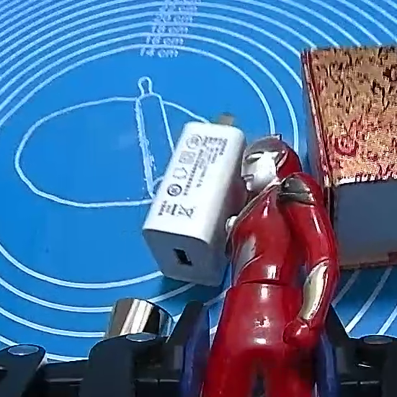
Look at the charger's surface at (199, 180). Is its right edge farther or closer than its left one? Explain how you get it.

Normal (right, down, forward): x=-0.15, y=-0.56, z=-0.82
Result: closer

